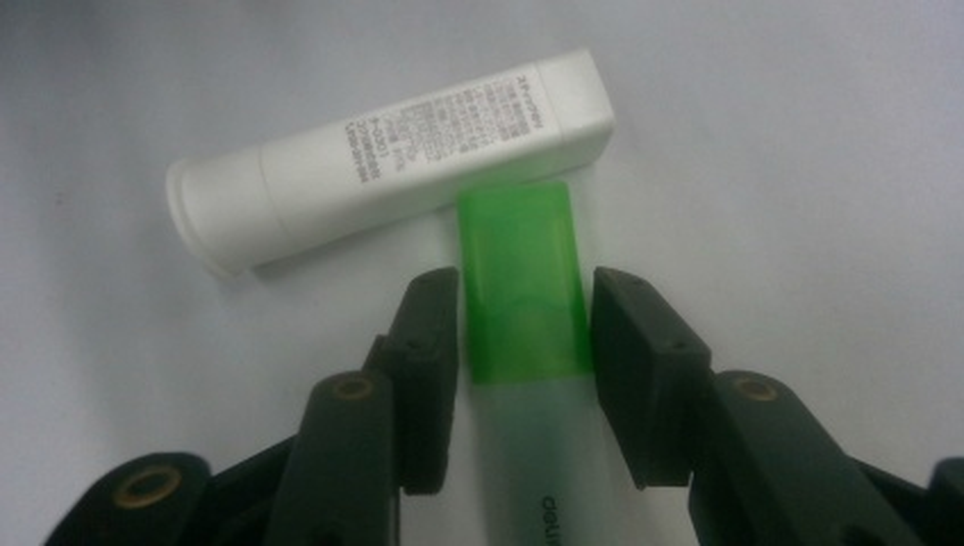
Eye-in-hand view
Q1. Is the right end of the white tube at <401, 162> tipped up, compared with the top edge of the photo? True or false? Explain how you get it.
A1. Ends: right <607, 94>; left <182, 235>
Result: true

